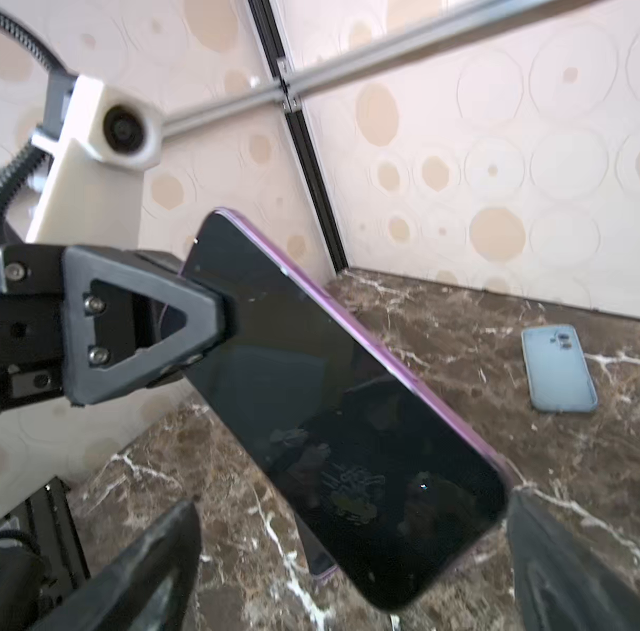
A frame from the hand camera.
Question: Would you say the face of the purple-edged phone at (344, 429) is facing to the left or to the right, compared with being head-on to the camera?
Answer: left

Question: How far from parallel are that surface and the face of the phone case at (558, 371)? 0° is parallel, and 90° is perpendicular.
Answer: 57 deg

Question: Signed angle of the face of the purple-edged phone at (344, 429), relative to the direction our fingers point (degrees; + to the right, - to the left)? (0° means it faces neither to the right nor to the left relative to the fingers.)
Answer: -28

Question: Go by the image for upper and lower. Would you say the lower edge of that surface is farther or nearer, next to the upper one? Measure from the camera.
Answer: farther

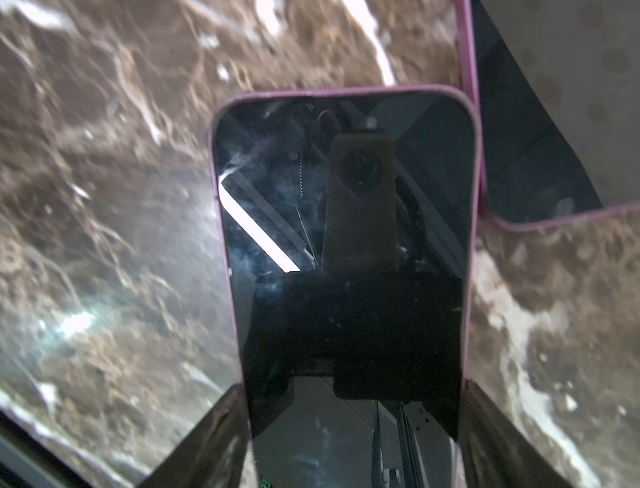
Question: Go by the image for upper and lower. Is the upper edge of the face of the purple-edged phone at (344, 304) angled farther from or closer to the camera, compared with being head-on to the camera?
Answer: closer

